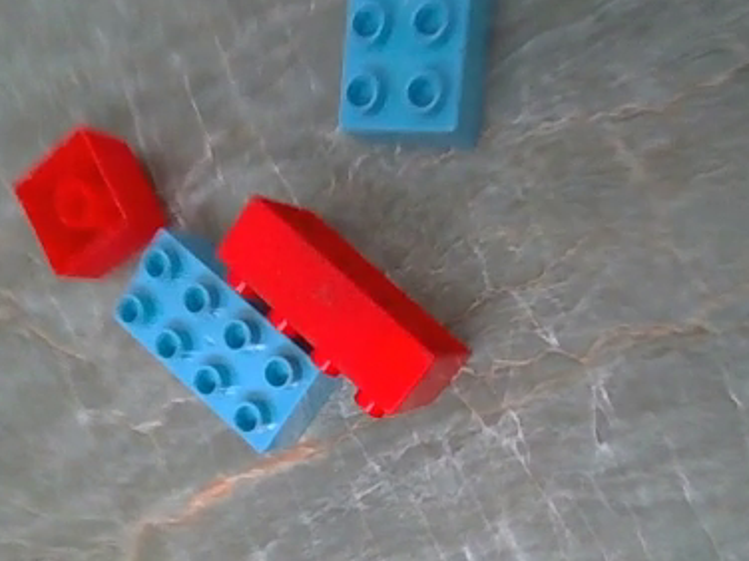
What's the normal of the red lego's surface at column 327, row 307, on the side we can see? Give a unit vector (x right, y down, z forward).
[-0.39, -0.01, -0.92]

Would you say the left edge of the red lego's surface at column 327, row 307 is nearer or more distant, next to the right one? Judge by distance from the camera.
more distant

